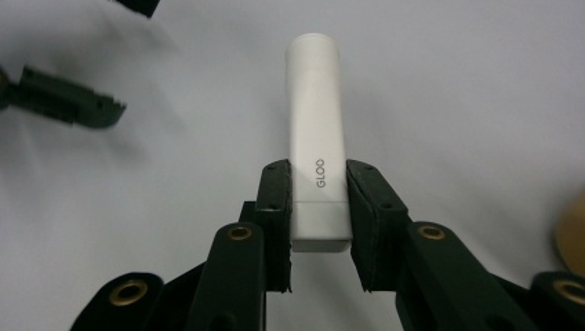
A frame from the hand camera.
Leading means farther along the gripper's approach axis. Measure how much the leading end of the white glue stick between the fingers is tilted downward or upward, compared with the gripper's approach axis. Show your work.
Ends: upper (x=311, y=33); lower (x=321, y=252)
Axis, lower to upper (right, down, forward): [-0.01, -0.92, 0.38]
Fingers: [-0.01, -0.31, 0.95]
Result: 50 deg up.
